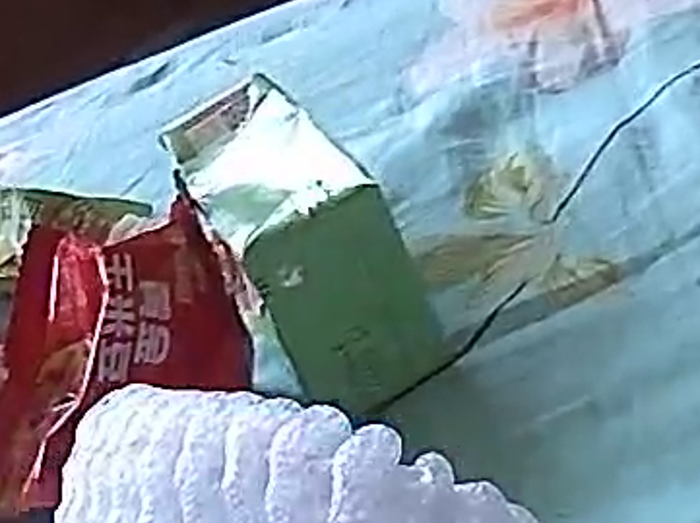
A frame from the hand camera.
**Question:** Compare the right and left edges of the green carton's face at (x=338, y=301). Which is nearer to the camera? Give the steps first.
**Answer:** Normal (right, down, forward): (0.32, 0.36, -0.88)
Result: Left

